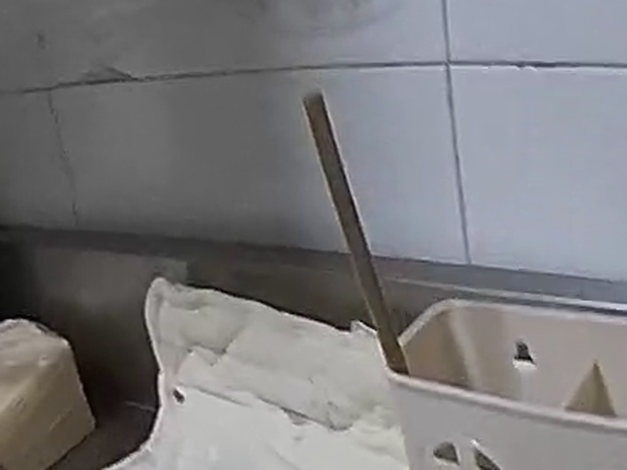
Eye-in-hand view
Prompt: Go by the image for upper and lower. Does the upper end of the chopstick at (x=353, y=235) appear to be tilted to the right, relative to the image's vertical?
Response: Nope

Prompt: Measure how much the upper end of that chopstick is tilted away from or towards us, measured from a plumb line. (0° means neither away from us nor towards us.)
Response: Away by 2 degrees

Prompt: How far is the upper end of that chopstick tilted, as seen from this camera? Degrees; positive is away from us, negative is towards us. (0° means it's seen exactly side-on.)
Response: -20

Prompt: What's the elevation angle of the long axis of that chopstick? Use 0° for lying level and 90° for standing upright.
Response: 82 degrees

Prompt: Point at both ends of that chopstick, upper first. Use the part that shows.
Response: (x=311, y=91) and (x=400, y=377)

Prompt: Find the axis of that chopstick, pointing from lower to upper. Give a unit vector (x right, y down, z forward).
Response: (-0.31, -0.90, -0.32)

